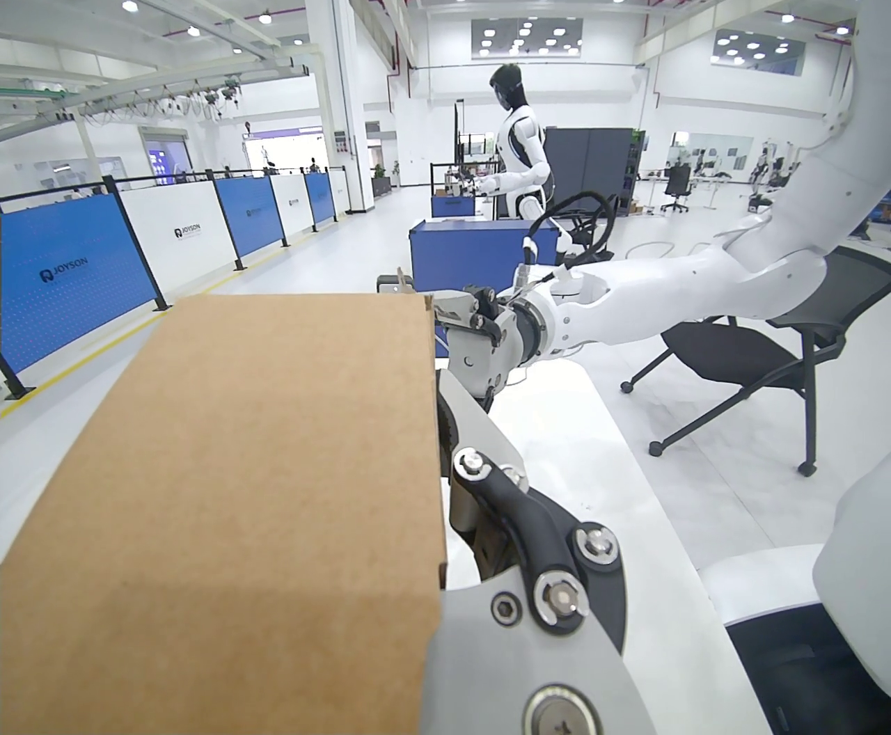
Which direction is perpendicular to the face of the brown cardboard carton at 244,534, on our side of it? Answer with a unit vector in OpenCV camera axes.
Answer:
[0.07, -0.68, -0.73]
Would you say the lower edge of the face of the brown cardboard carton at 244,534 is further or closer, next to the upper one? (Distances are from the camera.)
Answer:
closer
